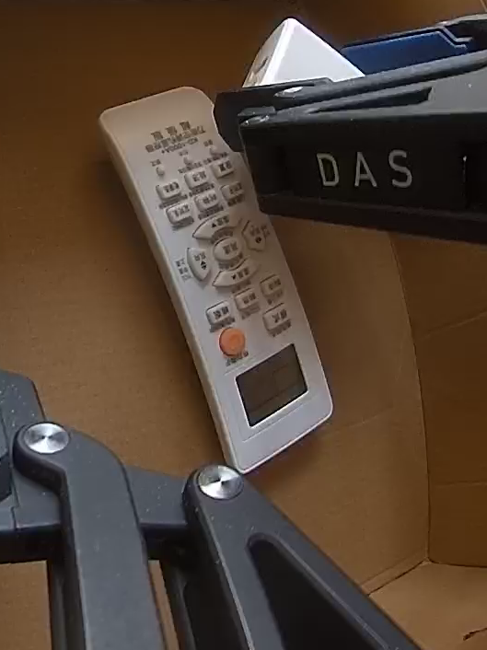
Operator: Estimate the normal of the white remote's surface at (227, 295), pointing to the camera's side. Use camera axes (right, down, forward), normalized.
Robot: [0.55, -0.11, -0.83]
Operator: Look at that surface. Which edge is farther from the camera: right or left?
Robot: right
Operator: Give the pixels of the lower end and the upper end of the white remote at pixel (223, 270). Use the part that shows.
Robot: (285, 455) and (141, 92)
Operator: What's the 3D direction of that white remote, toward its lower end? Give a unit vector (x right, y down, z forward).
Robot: [0.38, 0.92, 0.13]
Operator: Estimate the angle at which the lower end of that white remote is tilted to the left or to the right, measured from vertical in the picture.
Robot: right by 22 degrees
